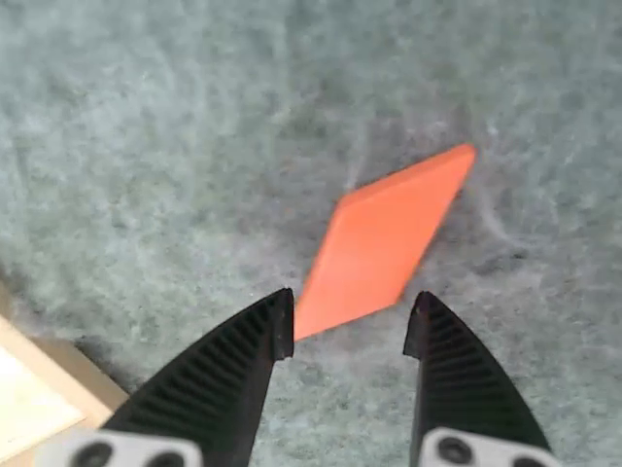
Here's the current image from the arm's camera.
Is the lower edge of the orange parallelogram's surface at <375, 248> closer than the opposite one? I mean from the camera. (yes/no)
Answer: no
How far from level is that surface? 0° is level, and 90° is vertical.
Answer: 4°
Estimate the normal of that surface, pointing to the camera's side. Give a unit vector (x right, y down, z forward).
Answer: x=0.01, y=0.52, z=-0.86
